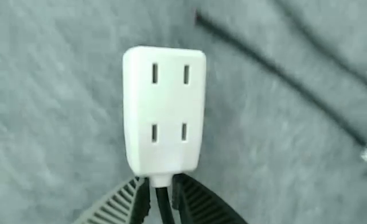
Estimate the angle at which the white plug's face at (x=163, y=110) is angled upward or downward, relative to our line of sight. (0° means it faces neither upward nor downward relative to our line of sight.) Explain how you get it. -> Normal (right, down, forward): [0.28, 0.15, -0.95]
Result: 9 degrees downward
